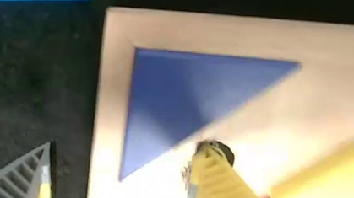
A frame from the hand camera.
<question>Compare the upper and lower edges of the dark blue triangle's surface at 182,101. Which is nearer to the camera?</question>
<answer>upper</answer>
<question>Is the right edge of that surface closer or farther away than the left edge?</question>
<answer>farther away</answer>
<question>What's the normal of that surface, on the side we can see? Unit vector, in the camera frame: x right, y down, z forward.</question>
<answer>(0.16, 0.40, -0.90)</answer>
